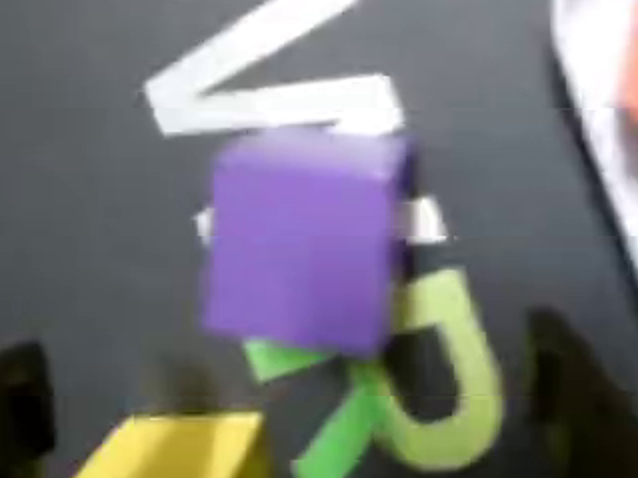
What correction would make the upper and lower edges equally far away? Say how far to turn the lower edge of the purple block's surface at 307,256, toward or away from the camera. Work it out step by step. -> Normal (right, down, forward): (-0.23, 0.33, -0.91)
Result: turn it 21° toward the camera
